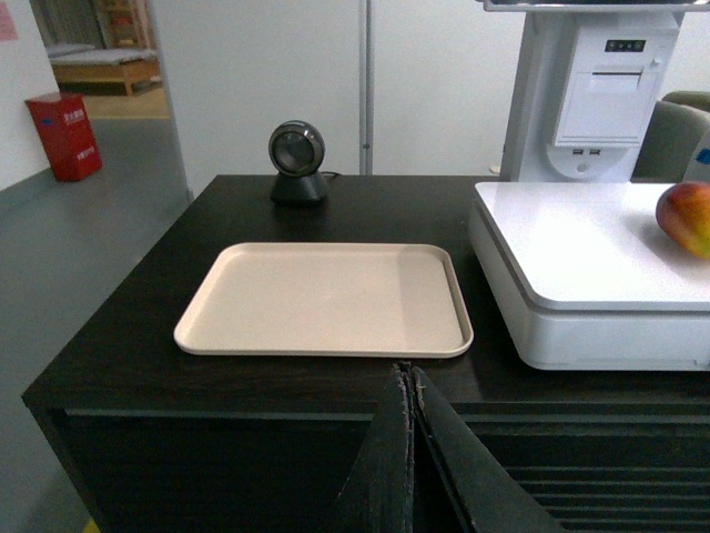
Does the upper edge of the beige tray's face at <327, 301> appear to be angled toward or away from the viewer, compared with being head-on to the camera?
Away
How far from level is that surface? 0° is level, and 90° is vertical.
0°
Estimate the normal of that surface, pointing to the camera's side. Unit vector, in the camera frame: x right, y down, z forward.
(-0.02, -0.86, -0.50)
